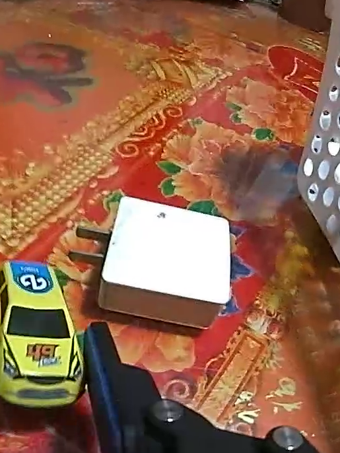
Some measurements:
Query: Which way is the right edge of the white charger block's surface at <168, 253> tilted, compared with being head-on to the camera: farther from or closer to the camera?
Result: farther from the camera
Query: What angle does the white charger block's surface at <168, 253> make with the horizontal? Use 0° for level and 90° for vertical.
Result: 9°
